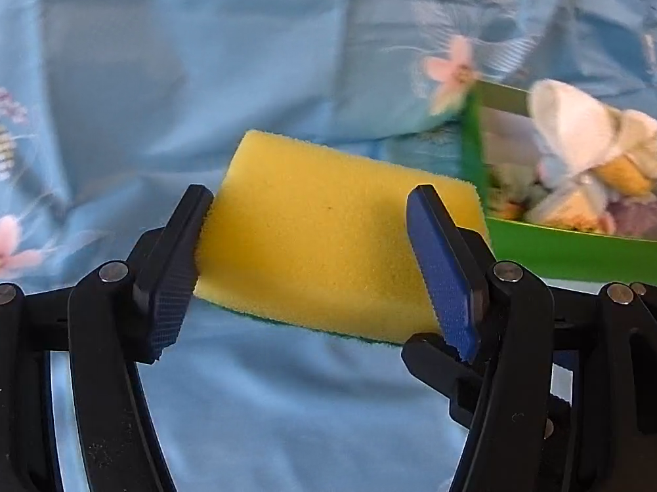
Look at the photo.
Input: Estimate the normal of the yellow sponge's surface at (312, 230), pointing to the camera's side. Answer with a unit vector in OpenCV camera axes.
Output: x=0.30, y=-0.45, z=-0.84
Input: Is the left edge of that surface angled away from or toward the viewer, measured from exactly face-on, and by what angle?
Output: Toward the viewer by 18 degrees
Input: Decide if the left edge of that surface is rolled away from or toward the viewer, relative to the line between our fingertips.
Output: Toward the viewer
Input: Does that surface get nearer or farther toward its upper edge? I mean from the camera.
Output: Farther
